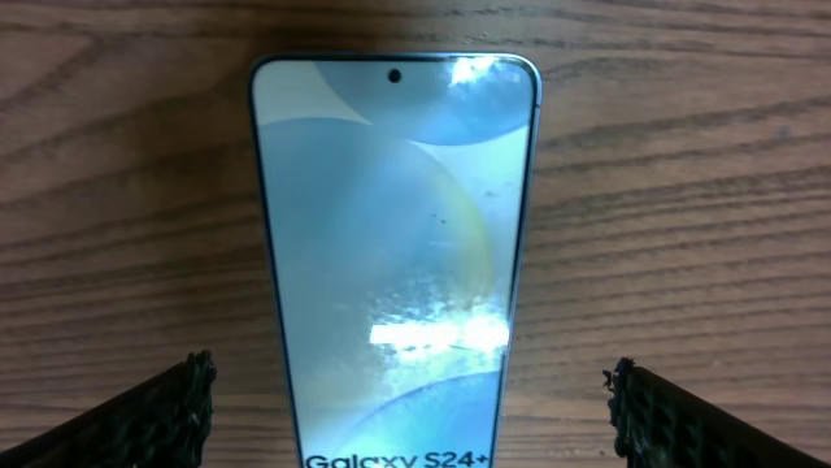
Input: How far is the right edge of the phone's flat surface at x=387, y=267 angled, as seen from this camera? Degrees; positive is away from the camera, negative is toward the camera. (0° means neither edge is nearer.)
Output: 0
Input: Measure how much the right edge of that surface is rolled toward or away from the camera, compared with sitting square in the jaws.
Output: away by 4 deg
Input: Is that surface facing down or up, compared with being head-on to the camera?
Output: down
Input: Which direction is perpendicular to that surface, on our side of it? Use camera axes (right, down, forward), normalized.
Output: [0.06, 0.39, -0.92]
